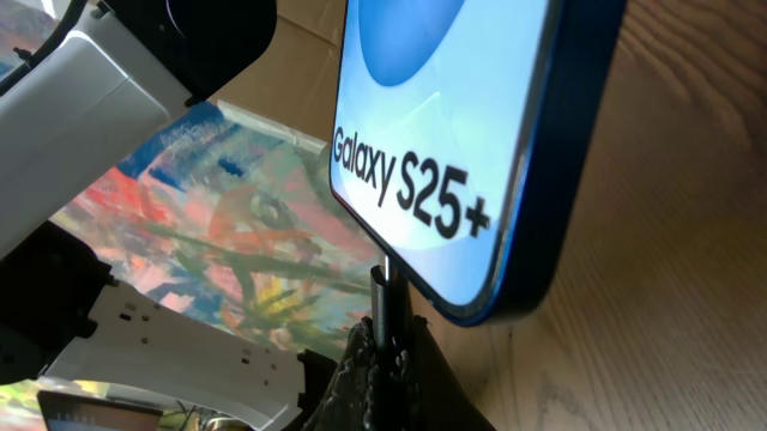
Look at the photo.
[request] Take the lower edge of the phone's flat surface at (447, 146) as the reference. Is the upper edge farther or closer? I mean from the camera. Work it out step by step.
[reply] Normal (right, down, forward): x=-0.92, y=-0.08, z=-0.40
Result: farther
